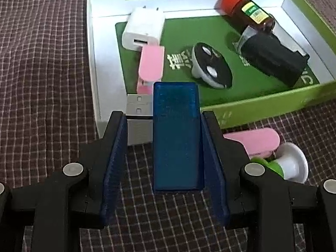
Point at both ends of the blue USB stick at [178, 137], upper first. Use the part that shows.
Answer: [177, 81] and [180, 192]
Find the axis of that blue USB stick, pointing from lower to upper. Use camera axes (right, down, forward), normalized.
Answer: [-0.02, -0.96, 0.29]
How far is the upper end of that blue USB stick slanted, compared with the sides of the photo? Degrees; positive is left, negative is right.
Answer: 2
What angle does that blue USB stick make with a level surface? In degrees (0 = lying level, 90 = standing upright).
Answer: 11 degrees
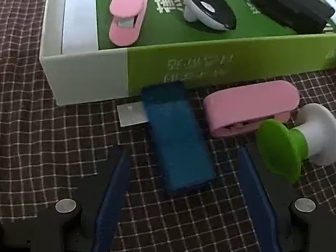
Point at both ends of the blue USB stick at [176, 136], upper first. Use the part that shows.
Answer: [157, 83] and [195, 189]
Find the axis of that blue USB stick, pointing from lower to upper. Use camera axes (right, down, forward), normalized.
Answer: [-0.30, -0.88, 0.36]
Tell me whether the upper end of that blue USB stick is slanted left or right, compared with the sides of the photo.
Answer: Left
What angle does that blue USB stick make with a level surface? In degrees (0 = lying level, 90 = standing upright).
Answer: 3 degrees
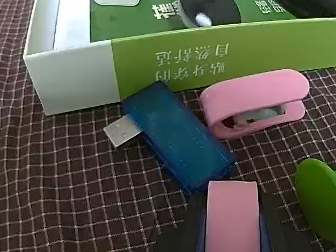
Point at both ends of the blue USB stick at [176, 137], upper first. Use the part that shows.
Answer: [137, 87] and [216, 186]
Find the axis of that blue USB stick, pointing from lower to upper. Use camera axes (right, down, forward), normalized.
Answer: [-0.54, -0.68, 0.49]
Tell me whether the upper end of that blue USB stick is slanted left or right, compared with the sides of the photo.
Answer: Left
